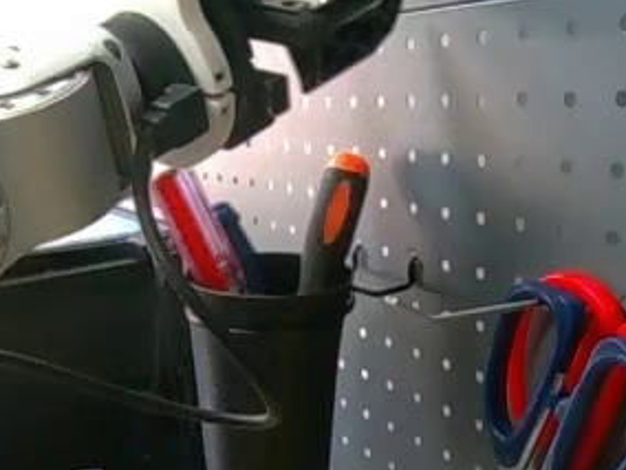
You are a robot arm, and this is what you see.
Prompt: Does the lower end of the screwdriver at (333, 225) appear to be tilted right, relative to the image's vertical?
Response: Nope

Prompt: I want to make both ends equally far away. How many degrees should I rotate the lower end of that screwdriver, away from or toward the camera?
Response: Turn it toward the camera by 13°

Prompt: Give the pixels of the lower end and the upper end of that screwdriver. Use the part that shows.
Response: (313, 296) and (353, 152)

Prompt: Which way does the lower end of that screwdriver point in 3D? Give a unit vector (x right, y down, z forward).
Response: x=-0.25, y=0.94, z=0.24

